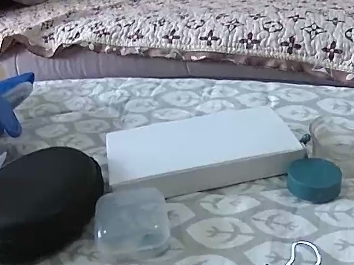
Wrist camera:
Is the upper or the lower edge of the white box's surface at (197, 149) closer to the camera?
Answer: Lower.
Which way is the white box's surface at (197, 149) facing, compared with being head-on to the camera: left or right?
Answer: Left.
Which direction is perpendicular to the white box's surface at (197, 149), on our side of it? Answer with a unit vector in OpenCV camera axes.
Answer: (-0.12, -0.87, -0.48)
